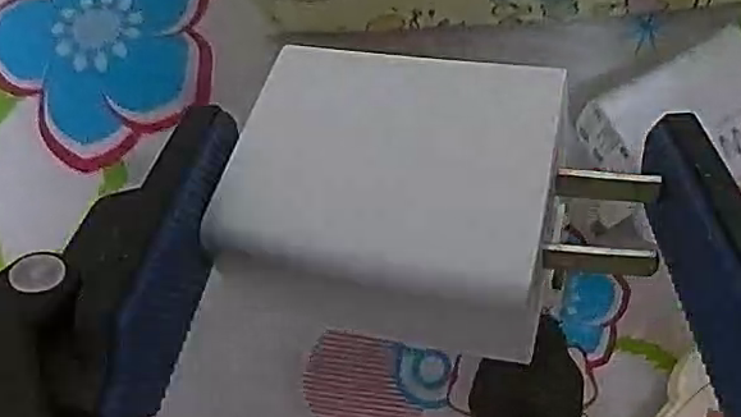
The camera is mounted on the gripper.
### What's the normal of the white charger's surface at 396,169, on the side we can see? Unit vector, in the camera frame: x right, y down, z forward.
[-0.15, -0.38, -0.91]

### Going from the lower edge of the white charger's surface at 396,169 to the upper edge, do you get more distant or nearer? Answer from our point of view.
more distant

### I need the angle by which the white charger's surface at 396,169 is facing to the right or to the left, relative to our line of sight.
8° to the left

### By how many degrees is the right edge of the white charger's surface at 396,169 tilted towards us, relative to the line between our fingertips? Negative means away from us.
6

